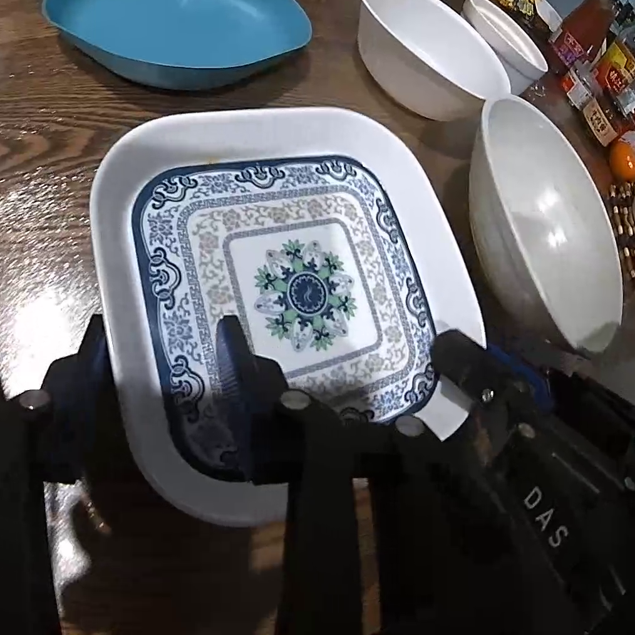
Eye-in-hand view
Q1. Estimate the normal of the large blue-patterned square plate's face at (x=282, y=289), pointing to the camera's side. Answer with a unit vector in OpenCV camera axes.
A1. (0.44, -0.20, -0.88)

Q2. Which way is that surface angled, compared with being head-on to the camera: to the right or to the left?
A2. Right.

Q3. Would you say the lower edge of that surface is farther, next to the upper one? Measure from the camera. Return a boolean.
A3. False

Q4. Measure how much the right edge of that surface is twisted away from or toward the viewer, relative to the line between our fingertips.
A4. Away by 5 degrees.

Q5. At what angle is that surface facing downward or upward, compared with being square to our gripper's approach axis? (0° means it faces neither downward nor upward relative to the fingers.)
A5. Up by 39 degrees.

